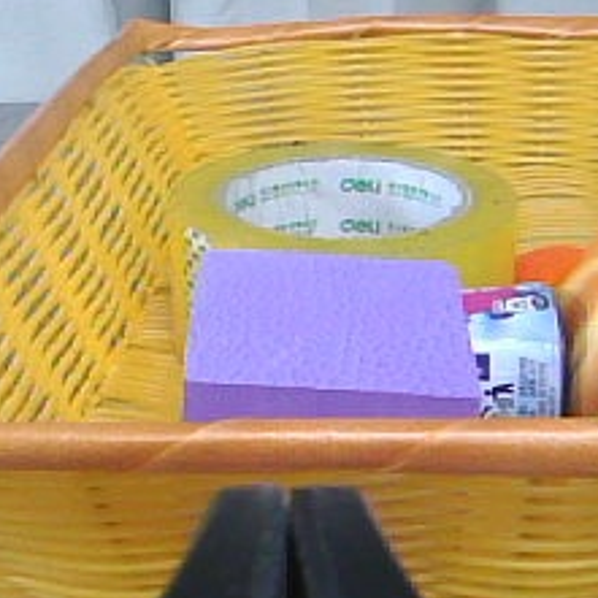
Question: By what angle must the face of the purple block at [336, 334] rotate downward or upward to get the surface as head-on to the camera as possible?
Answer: Turn it 62° downward.

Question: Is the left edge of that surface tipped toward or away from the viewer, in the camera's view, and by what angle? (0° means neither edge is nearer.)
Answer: 2° toward the viewer.

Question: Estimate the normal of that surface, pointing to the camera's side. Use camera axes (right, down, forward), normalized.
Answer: x=0.01, y=-0.89, z=-0.45

